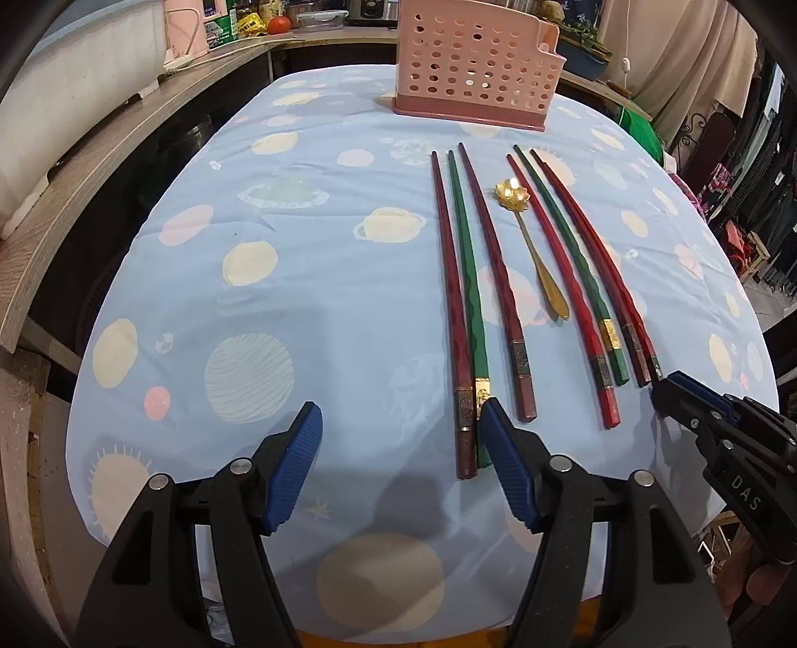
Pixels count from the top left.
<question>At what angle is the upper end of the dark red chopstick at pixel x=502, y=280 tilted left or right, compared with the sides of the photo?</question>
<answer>14 deg left</answer>
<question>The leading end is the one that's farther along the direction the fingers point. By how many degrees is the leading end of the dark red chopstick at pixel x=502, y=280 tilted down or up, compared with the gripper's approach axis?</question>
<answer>45 deg up</answer>
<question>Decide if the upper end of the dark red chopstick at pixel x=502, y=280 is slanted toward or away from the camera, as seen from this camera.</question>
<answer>Away</answer>
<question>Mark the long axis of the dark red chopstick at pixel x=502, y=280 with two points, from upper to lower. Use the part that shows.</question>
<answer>x=459, y=142 and x=528, y=421</answer>
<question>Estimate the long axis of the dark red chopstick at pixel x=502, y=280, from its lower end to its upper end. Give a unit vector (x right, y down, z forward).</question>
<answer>[-0.01, -0.87, 0.49]</answer>
